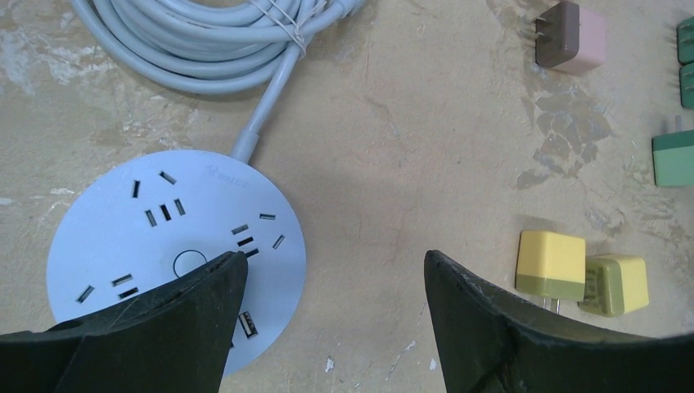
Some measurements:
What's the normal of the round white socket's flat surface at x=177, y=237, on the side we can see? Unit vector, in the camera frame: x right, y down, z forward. (0.32, -0.07, -0.95)
